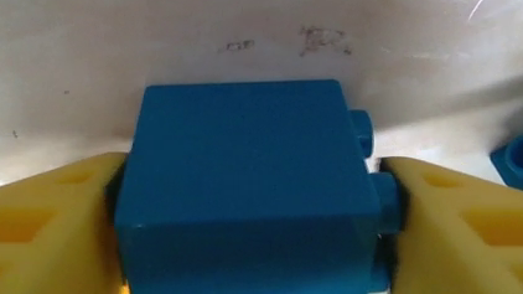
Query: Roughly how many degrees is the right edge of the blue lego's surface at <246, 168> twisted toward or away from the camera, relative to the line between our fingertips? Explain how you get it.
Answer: Normal (right, down, forward): x=-0.01, y=-0.68, z=-0.74
Line between the fingertips: x=1.00, y=0.00, z=0.01
Result: 1 degree toward the camera.
